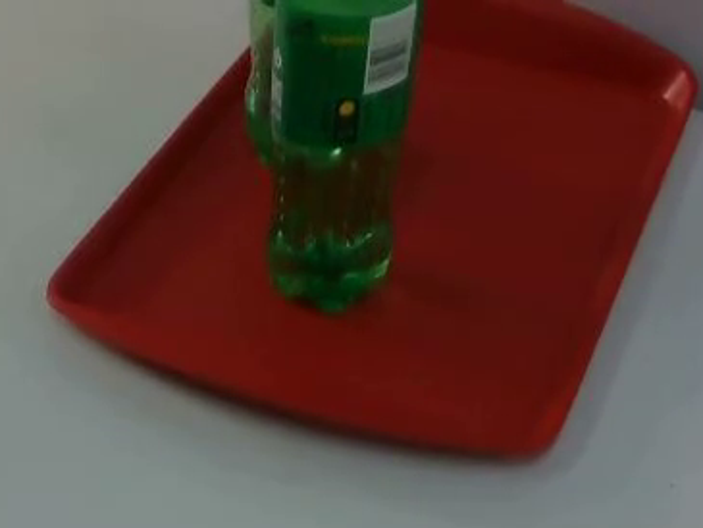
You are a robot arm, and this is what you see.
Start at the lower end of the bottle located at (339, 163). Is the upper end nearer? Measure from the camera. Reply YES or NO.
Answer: YES
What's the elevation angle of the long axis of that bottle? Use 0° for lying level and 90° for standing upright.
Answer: 87 deg
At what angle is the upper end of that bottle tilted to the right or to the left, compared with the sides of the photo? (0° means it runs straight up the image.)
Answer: 4 deg right
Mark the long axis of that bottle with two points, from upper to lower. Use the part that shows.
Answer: (351, 0) and (327, 313)
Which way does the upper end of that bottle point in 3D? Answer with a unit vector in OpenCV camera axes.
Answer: [0.06, -0.74, -0.67]
